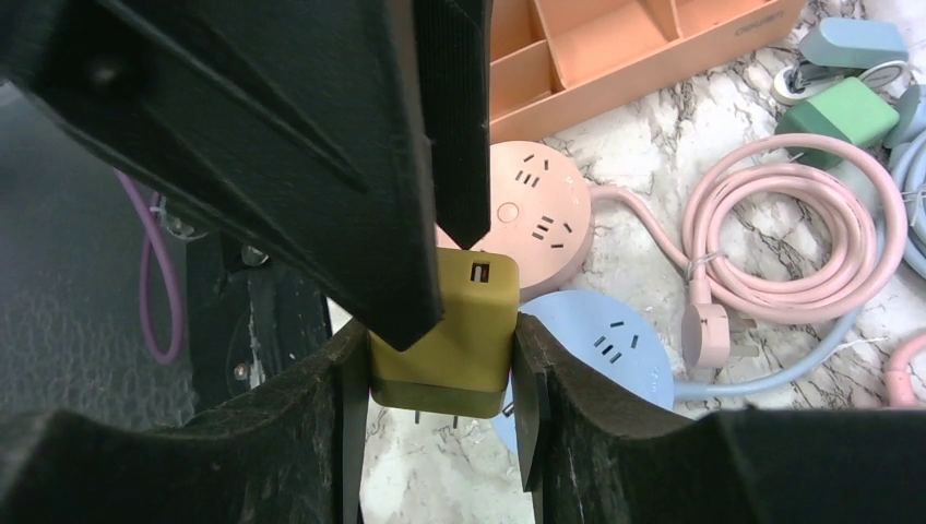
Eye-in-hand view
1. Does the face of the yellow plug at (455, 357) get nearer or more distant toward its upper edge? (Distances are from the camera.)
nearer
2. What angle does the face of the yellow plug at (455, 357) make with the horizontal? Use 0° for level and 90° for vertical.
44°
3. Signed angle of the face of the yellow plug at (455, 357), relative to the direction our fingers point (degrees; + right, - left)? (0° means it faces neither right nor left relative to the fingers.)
-3
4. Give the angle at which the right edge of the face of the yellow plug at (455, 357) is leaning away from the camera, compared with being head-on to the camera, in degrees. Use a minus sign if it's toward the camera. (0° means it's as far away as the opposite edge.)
-4
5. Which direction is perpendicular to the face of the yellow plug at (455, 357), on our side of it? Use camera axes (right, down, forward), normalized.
x=-0.04, y=0.39, z=-0.92
